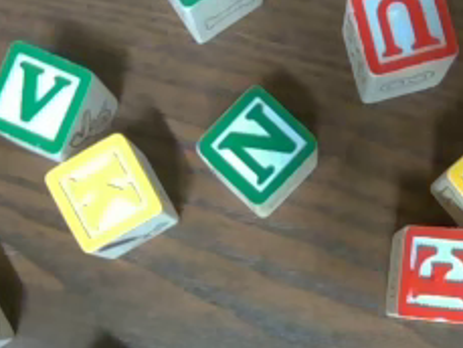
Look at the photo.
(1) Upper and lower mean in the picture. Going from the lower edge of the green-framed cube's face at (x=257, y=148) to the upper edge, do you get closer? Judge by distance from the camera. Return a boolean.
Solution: false
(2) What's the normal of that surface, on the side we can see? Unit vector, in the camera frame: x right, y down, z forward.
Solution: x=-0.10, y=-0.20, z=-0.97
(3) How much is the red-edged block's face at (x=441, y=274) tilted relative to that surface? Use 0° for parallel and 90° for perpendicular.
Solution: 1 deg
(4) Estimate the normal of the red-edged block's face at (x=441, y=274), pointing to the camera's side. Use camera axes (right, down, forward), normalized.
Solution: x=-0.13, y=-0.20, z=-0.97
